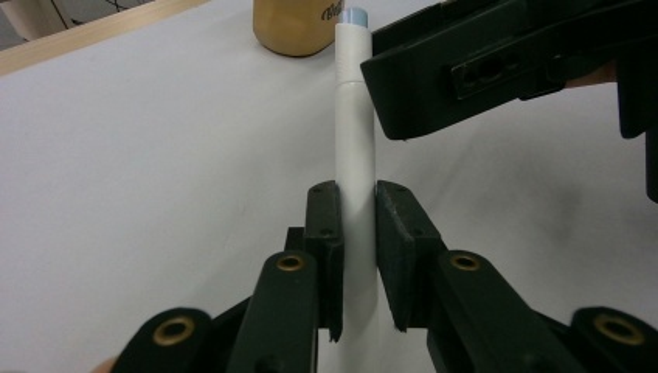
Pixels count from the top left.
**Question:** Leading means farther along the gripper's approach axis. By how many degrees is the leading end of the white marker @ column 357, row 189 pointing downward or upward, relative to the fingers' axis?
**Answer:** 65° up

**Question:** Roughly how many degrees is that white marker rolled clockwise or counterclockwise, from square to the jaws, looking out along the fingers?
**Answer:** 1° CCW

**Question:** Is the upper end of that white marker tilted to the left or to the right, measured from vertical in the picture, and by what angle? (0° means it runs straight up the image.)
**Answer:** 1° left

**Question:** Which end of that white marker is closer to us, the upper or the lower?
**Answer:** Lower

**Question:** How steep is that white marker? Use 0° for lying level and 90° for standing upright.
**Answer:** 34°

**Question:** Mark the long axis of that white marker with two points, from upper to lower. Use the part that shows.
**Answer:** column 352, row 8 and column 361, row 372

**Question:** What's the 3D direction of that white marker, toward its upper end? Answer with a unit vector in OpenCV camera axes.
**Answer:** [-0.01, -0.99, 0.12]

